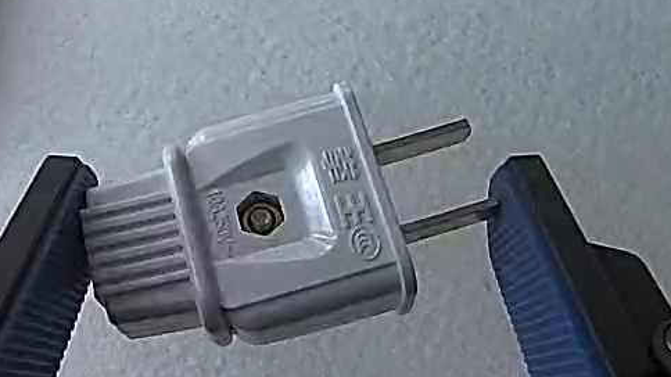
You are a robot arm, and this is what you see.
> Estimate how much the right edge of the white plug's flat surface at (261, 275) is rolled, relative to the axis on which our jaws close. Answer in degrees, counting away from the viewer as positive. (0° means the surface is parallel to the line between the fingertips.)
-7
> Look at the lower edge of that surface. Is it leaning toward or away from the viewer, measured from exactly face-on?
toward
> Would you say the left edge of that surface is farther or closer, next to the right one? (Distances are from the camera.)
farther
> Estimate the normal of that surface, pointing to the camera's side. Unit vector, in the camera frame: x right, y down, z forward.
x=-0.08, y=-0.29, z=-0.95
